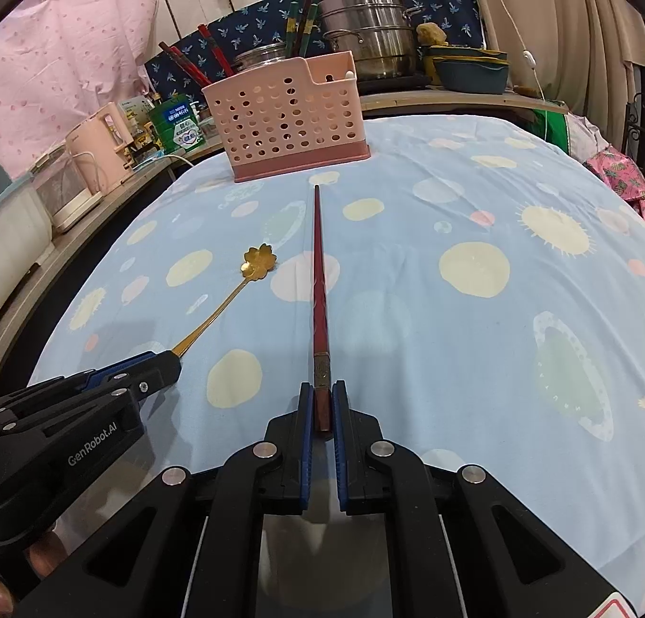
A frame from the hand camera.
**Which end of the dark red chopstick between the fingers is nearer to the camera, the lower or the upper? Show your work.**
Ends: lower (323, 439); upper (316, 184)
Axis, upper to lower (right, down, forward): (0.02, 0.71, -0.70)
Result: lower

